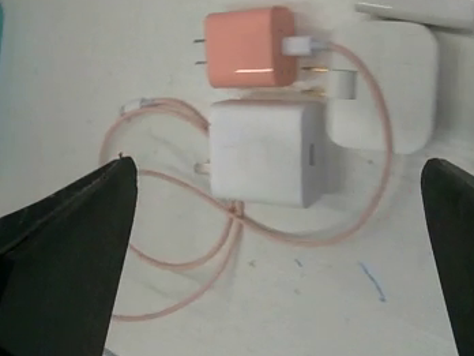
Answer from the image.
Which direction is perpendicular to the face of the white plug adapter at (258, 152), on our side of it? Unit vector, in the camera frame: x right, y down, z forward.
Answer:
x=-0.39, y=0.21, z=-0.90
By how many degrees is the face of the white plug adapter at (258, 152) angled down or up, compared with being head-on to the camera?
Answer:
down by 10°
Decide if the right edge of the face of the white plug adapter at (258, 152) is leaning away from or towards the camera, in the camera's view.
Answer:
towards the camera
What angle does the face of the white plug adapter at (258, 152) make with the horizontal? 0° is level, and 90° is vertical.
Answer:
8°
